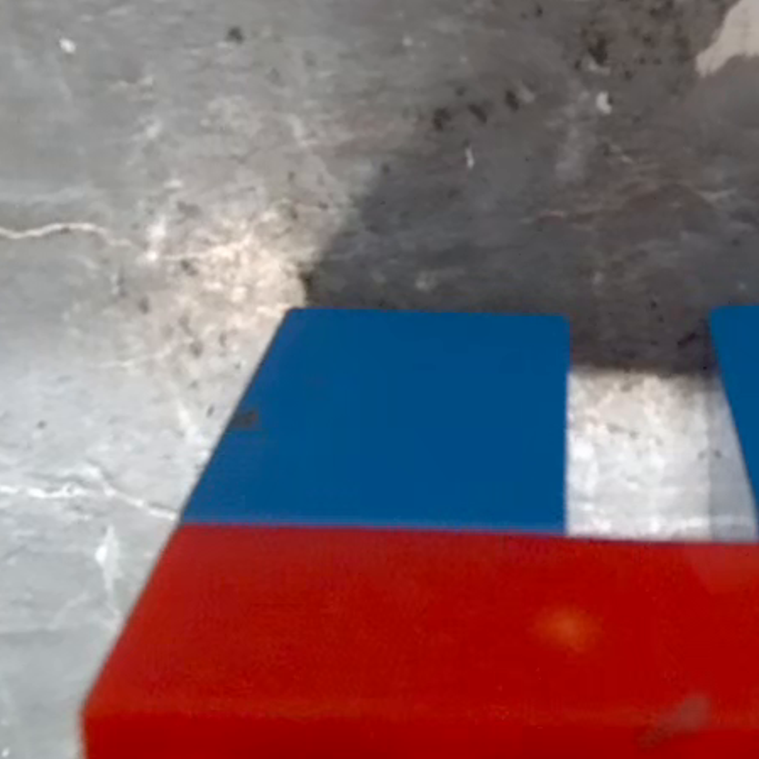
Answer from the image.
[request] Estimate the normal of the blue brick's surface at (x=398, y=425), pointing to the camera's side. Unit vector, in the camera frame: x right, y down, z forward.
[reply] x=-0.03, y=-0.85, z=-0.52
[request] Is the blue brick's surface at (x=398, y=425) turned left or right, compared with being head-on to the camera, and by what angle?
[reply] left by 3°
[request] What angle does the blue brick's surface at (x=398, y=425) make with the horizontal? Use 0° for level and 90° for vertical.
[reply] 87°
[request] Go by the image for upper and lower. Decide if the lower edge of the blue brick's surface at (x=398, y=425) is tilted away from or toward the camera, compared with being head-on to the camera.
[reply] toward
